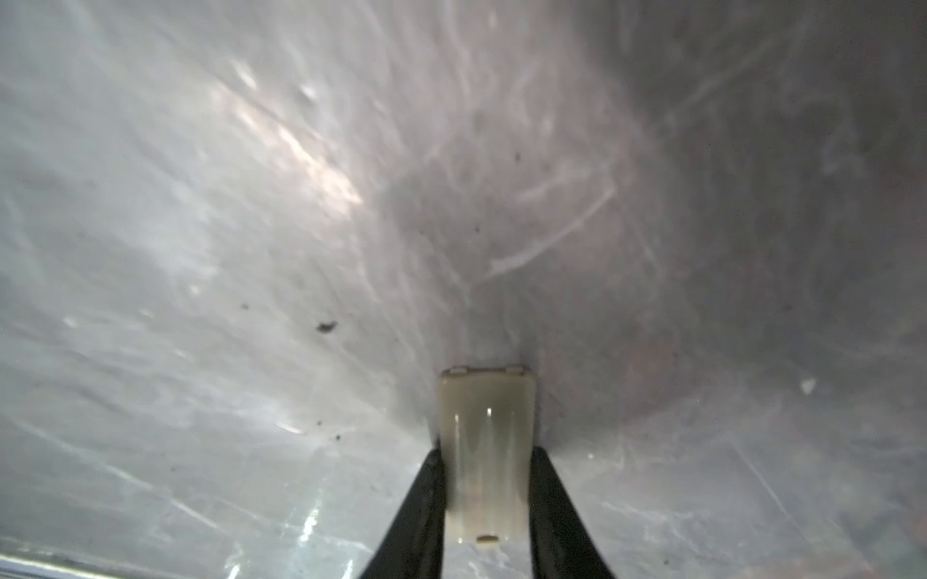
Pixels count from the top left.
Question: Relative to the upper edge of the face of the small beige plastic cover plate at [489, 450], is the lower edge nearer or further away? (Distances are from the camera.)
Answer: further away

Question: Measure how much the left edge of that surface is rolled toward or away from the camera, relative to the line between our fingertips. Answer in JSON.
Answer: {"direction": "toward", "degrees": 2}

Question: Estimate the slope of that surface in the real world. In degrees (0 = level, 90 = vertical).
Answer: 14°

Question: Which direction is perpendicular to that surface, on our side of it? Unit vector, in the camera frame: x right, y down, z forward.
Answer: [-0.01, 0.35, -0.93]

